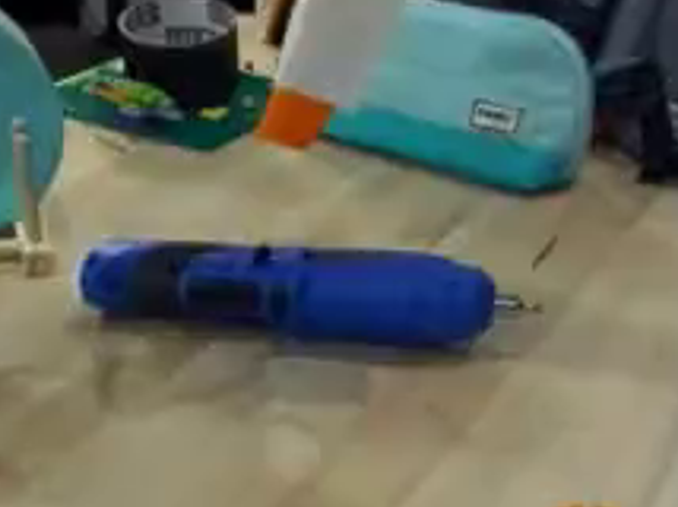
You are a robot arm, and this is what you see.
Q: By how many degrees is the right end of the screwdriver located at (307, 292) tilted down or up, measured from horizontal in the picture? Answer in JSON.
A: {"direction": "down", "degrees": 5}
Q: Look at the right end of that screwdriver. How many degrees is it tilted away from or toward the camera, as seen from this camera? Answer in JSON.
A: {"direction": "toward", "degrees": 6}
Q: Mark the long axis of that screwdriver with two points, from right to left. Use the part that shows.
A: (533, 313) and (80, 271)
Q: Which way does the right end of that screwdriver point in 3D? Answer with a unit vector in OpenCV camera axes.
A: x=0.99, y=0.09, z=-0.08
